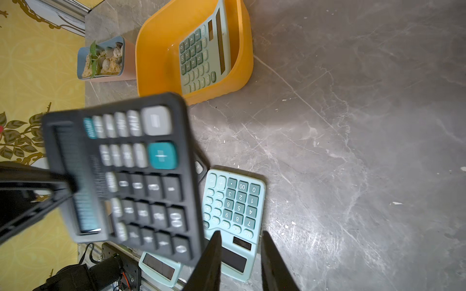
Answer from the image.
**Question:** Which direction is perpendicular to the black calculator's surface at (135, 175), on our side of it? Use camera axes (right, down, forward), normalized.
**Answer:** [-0.35, 0.15, -0.92]

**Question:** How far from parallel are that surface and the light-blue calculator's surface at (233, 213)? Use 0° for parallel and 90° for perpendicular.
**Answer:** 19°

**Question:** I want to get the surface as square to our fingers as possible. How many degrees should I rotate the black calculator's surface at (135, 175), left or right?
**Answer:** turn it right by 20°

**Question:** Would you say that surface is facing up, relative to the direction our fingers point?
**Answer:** yes

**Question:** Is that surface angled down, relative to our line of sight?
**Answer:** yes

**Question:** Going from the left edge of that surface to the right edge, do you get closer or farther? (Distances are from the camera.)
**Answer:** closer

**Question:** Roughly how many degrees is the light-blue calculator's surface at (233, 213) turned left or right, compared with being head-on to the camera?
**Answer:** left by 28°

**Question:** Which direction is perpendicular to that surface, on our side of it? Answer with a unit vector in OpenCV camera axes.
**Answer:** [-0.47, -0.14, -0.87]

